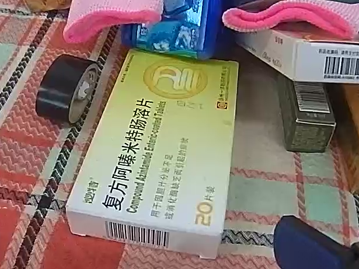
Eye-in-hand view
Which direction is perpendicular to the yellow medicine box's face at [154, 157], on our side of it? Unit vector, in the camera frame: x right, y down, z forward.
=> x=0.06, y=-0.69, z=-0.72
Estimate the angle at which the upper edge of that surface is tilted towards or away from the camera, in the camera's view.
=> Away from the camera by 41°
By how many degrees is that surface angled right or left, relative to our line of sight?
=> Right by 1°
